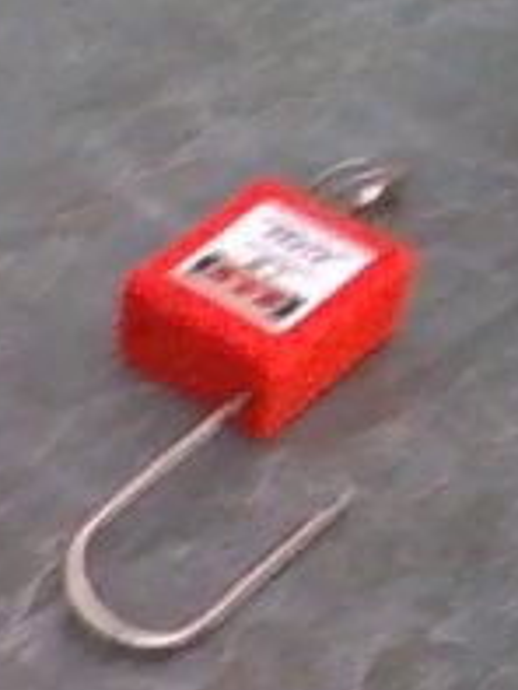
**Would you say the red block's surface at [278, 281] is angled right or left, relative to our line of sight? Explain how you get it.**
Normal (right, down, forward): [0.12, -0.75, -0.65]
Result: right

